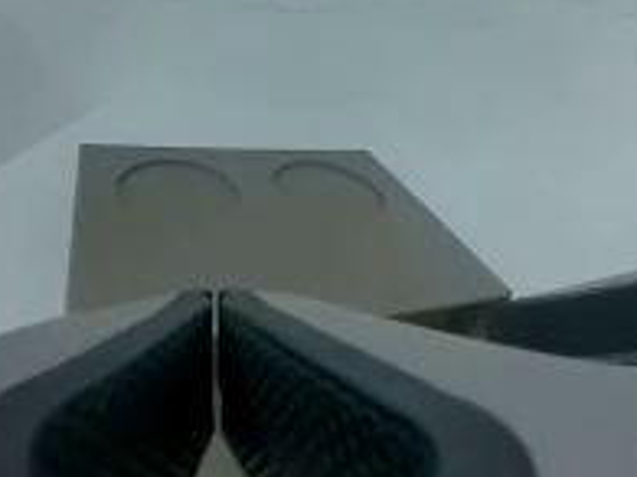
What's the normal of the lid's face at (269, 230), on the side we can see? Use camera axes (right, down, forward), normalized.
[0.22, -0.79, -0.57]
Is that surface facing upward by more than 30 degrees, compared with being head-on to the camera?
yes
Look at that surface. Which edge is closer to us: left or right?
left
